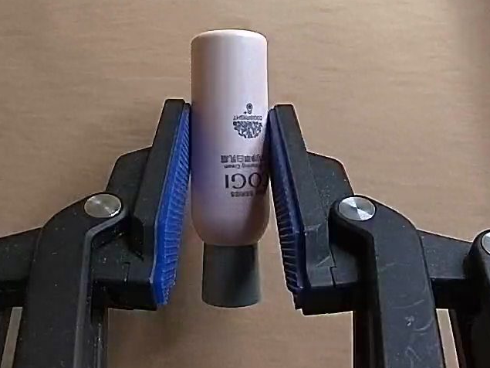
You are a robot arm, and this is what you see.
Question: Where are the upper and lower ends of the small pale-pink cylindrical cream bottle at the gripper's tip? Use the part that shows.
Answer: (222, 30) and (233, 306)

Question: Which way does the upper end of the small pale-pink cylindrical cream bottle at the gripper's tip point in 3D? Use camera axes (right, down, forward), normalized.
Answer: [-0.04, -1.00, -0.08]

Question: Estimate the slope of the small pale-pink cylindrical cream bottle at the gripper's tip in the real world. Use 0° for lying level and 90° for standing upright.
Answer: 5 degrees

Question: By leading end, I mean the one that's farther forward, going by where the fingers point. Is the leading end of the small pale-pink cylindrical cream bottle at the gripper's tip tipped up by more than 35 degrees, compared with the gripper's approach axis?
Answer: Yes

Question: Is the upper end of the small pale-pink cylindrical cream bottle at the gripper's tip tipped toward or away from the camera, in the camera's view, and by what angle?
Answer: 3 degrees toward

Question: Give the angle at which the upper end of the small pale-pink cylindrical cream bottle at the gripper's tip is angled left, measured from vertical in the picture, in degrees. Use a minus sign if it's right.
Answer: 2

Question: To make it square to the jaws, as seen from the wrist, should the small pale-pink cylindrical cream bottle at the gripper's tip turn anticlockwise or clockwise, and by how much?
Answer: Turn it 3 degrees clockwise

